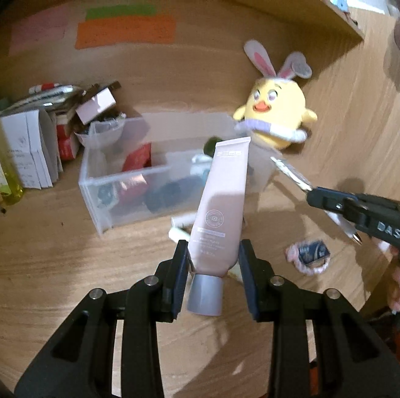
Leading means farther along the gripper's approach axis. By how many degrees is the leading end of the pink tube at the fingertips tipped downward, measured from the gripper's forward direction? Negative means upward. -38
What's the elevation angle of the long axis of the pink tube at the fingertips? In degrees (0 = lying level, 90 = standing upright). 13°
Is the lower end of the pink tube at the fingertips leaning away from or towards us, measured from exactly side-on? Towards
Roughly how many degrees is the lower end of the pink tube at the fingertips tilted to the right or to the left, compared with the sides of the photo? Left by 11°
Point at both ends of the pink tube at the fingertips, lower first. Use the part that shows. [201, 315] and [234, 134]
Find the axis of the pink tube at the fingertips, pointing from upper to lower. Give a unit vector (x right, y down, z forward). (-0.22, 0.80, -0.56)
